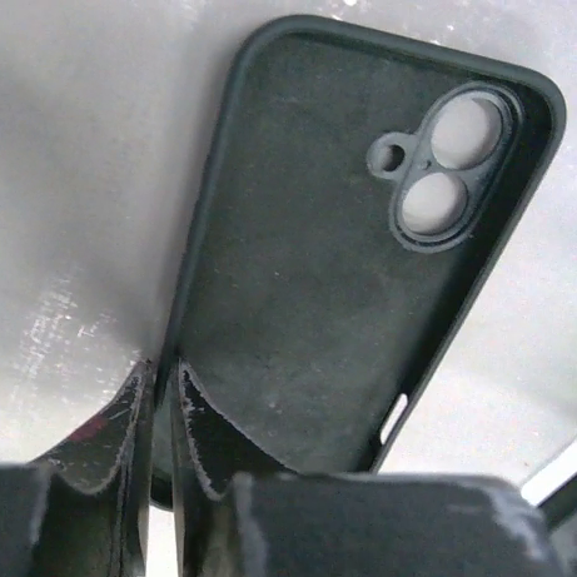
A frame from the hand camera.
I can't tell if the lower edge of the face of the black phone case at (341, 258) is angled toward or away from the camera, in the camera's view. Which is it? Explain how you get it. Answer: Normal (right, down, forward): [0.17, 0.43, -0.89]
Result: away from the camera
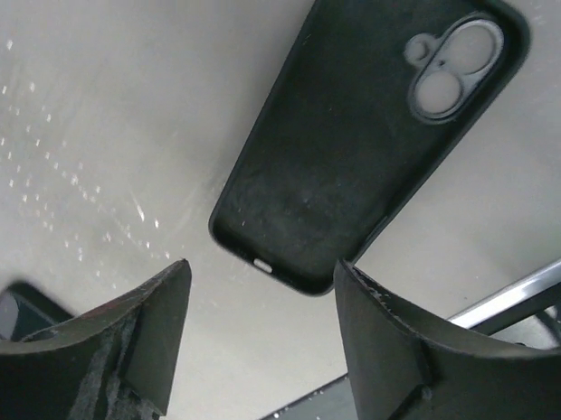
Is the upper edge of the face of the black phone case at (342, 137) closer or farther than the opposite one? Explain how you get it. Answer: Normal (right, down, forward): [-0.19, 0.46, -0.87]
Result: closer
